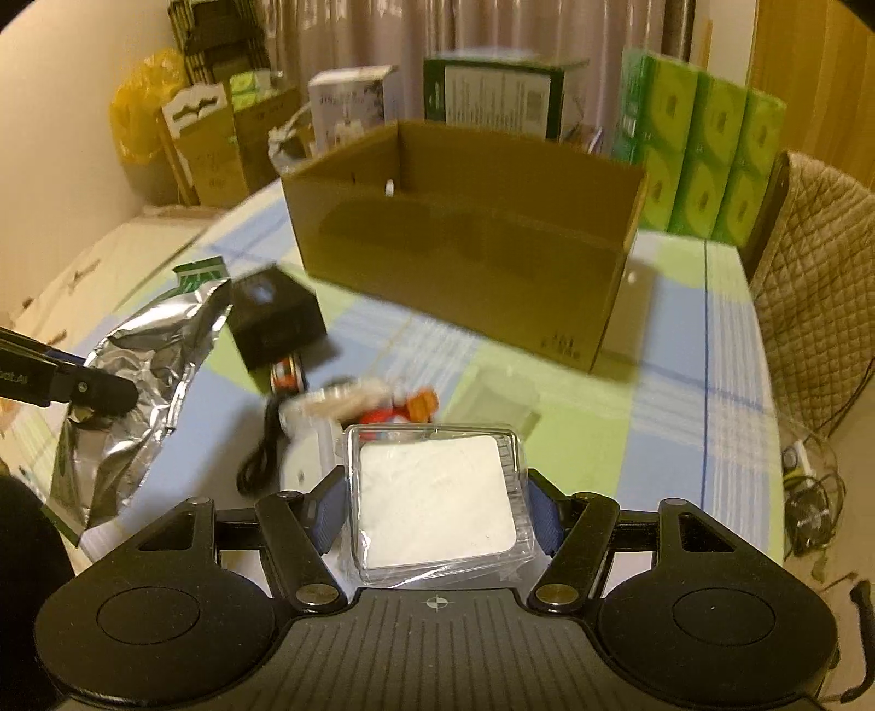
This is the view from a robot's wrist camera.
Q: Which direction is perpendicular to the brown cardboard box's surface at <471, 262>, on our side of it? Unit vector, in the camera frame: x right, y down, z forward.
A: [-0.49, 0.66, -0.58]
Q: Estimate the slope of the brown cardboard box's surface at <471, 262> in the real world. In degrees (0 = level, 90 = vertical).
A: 89 deg
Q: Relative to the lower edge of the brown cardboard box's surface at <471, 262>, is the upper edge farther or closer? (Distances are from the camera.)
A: Closer
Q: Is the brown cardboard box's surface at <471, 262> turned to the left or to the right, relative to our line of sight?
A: Left
